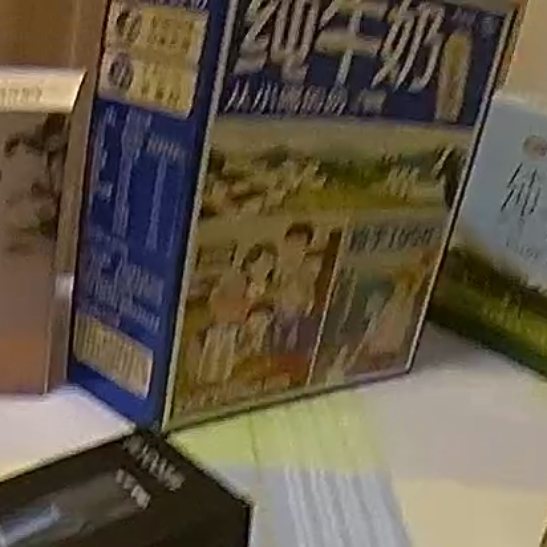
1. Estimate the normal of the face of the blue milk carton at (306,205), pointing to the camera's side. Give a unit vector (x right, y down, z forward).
x=0.66, y=0.34, z=-0.67
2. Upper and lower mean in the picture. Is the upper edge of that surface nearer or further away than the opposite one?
Nearer
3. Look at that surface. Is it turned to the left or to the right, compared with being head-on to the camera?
To the right
